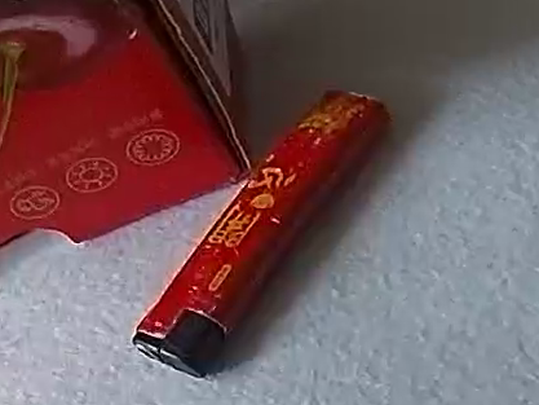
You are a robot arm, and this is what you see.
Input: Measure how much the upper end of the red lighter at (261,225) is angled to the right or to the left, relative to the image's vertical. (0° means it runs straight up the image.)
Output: To the right by 37°
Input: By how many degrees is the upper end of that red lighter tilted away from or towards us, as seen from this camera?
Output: Away from us by 25°
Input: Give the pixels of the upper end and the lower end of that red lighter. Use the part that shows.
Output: (368,93) and (164,366)
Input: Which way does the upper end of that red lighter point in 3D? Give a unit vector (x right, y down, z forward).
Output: (0.52, -0.74, 0.43)
